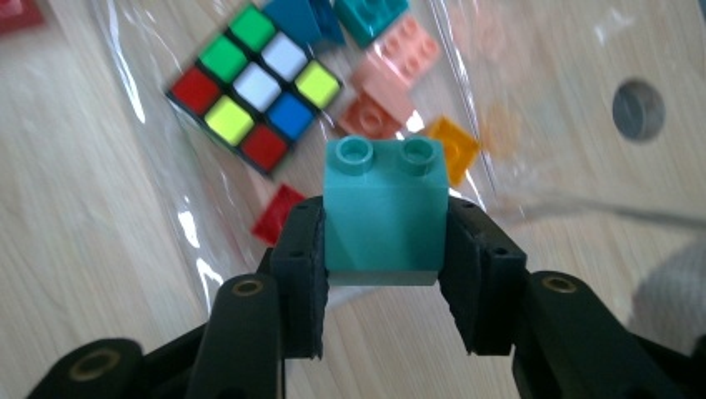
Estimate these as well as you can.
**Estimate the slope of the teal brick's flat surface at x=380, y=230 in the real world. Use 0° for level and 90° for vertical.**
21°.

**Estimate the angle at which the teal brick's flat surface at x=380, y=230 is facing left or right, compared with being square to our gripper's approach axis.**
2° left.

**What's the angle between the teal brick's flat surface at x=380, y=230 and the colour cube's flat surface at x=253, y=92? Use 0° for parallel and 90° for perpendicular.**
20°.

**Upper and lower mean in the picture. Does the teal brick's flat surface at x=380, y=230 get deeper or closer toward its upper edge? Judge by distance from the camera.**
Closer.

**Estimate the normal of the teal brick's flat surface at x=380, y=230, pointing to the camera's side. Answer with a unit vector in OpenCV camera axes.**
[-0.02, 0.25, -0.97]

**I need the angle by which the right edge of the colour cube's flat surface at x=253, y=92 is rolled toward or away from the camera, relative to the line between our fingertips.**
12° away.

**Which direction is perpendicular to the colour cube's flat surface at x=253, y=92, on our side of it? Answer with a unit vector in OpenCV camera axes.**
[0.22, -0.01, -0.98]

